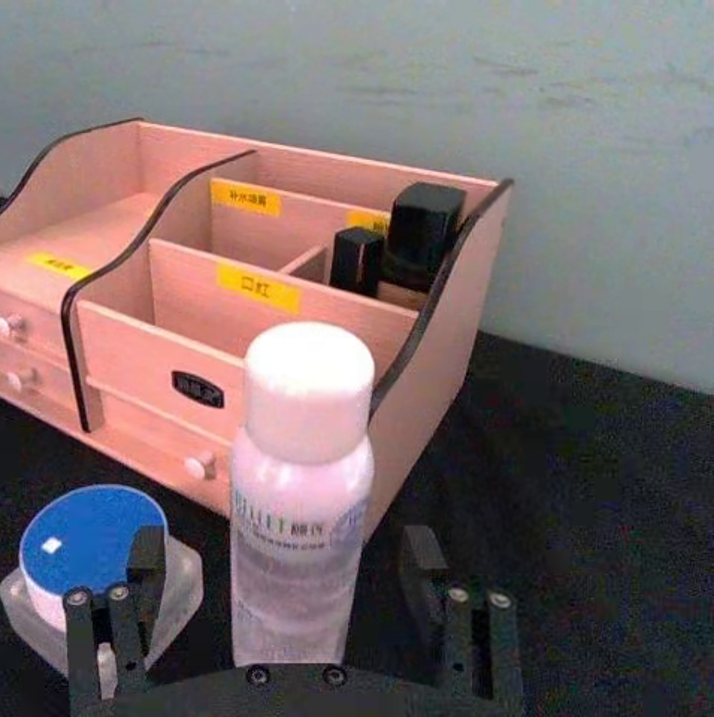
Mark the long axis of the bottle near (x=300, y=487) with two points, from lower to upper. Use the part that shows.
(x=289, y=670) and (x=310, y=322)

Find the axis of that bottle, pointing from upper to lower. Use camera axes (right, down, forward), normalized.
(-0.09, 0.89, 0.44)

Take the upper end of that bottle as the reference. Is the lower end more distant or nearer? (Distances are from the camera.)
More distant

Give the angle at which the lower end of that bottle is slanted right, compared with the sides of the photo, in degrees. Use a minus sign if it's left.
-3

